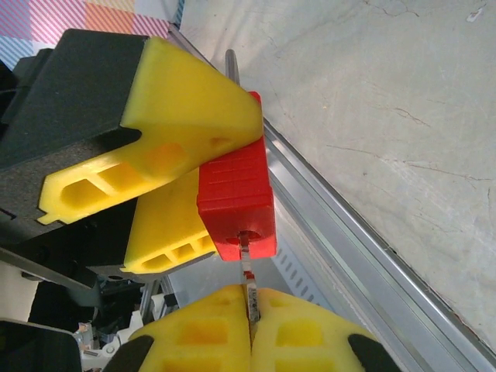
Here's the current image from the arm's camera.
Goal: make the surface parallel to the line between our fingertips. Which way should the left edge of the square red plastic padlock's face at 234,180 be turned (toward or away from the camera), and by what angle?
turn it 8° toward the camera

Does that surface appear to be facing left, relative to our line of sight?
yes

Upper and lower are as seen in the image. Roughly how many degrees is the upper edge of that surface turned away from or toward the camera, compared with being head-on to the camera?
32° away from the camera

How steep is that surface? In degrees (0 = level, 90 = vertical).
56°

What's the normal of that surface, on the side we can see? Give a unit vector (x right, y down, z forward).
(-0.14, -0.50, -0.85)

